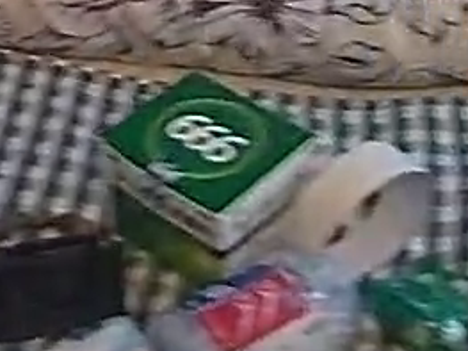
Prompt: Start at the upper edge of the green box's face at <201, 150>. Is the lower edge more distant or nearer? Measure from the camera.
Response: nearer

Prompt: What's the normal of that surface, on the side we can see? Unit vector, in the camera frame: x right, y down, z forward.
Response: (-0.02, -0.67, -0.74)

